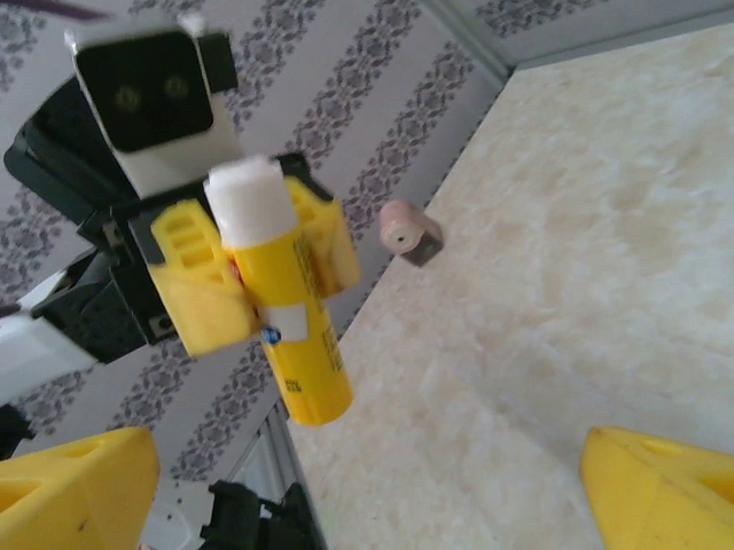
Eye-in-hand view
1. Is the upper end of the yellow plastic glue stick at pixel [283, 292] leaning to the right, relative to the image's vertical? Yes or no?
no
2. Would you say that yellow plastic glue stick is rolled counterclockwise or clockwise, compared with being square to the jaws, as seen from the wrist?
CCW
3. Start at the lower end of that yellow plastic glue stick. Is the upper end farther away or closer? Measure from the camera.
closer
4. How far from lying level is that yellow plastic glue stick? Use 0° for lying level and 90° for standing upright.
50°
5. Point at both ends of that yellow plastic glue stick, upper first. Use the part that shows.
[238, 160] and [328, 421]
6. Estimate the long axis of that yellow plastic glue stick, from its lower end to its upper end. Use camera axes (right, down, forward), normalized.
[-0.23, -0.90, -0.38]
